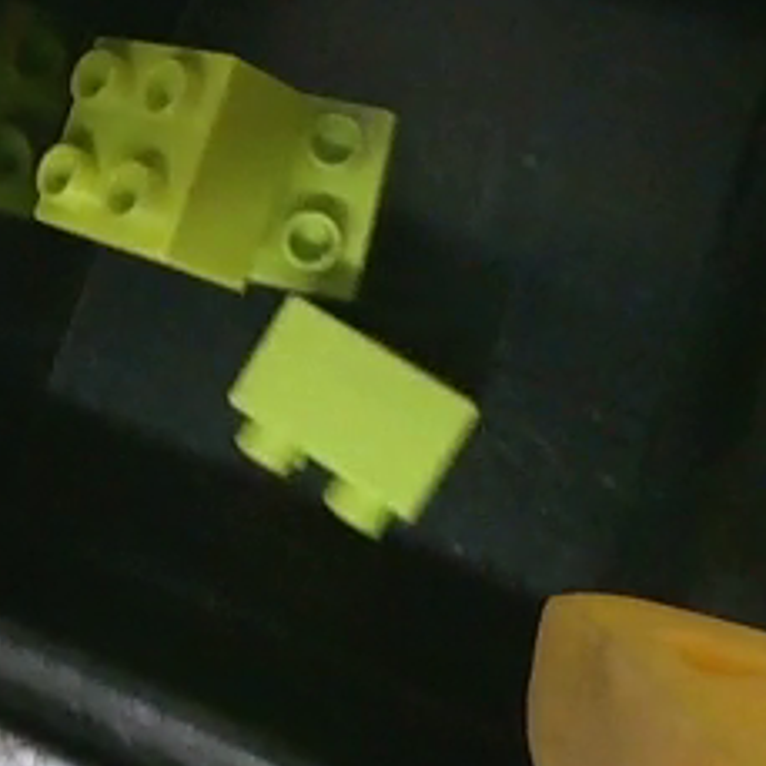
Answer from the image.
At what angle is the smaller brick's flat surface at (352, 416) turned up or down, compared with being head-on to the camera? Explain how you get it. Normal (right, down, forward): [-0.09, -0.02, -1.00]
Result: 0°.
